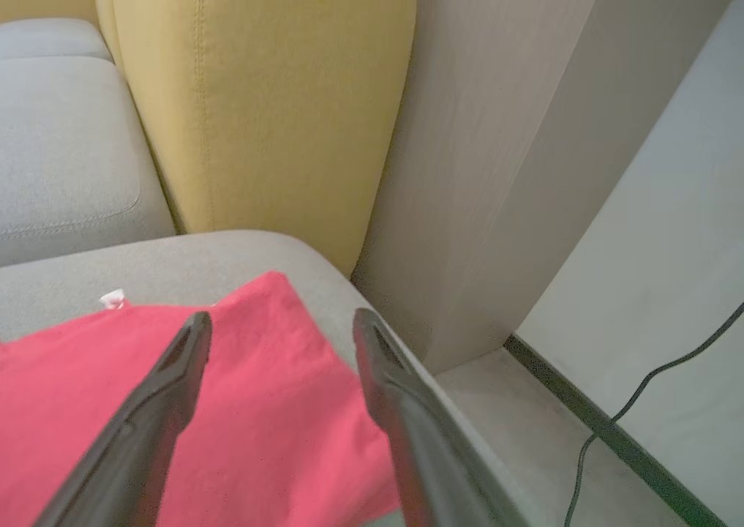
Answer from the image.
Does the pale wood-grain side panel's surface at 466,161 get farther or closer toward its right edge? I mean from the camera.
Closer.
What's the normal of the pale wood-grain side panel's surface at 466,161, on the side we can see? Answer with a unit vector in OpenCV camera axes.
(-0.72, 0.26, -0.64)
